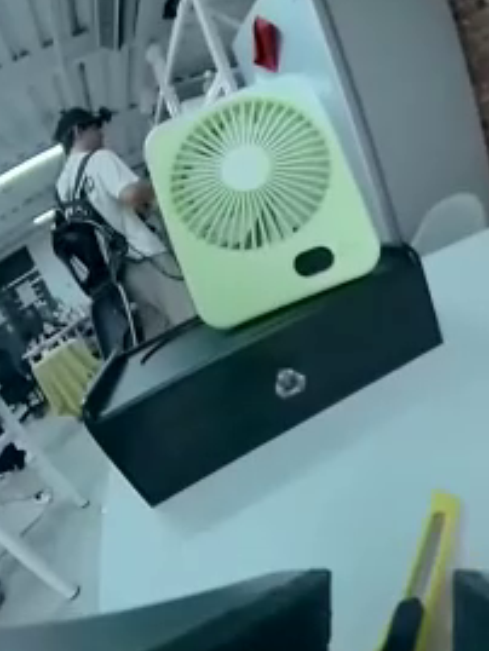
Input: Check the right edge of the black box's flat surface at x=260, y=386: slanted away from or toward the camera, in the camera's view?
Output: away from the camera
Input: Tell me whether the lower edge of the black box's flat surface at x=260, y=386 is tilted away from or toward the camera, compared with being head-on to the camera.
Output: away from the camera
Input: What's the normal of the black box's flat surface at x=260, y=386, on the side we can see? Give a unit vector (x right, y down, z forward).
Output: [0.15, 0.19, -0.97]
